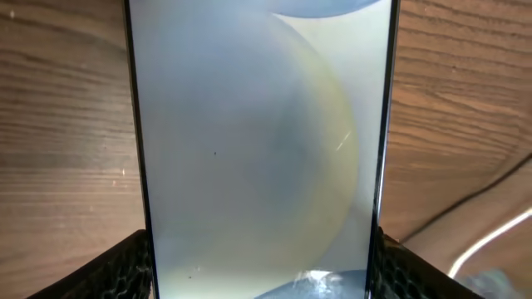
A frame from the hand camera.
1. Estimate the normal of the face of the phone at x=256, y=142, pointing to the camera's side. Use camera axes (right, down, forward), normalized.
[0.04, 0.21, -0.98]
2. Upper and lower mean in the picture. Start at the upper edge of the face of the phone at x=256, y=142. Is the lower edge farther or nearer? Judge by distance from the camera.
farther
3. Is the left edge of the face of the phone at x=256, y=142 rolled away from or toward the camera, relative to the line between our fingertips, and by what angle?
toward by 3 deg
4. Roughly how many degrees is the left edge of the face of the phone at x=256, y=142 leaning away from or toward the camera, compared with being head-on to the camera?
0 deg
